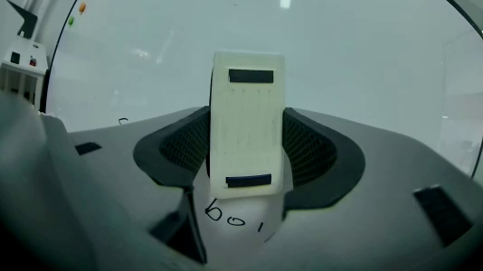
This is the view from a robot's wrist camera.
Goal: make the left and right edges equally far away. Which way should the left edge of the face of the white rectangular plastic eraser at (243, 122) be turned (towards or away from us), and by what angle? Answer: turn it away from us by 4 deg
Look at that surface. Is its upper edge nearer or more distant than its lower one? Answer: nearer
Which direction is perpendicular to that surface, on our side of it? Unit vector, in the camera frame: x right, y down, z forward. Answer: (0.04, 0.39, -0.92)
